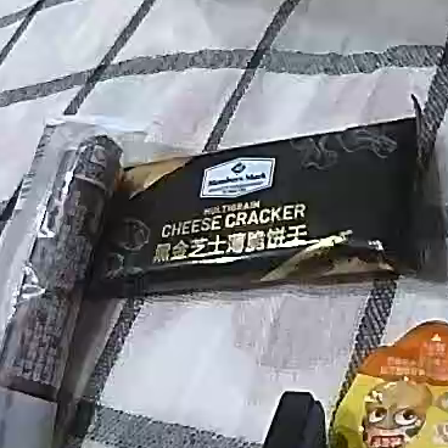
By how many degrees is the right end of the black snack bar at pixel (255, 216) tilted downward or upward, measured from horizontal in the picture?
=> Upward by 10°
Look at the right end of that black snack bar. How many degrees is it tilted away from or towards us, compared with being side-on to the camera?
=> Towards us by 25°
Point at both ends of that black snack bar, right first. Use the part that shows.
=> (429, 187) and (83, 246)
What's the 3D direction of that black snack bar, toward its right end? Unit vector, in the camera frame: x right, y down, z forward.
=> (0.88, -0.15, -0.44)
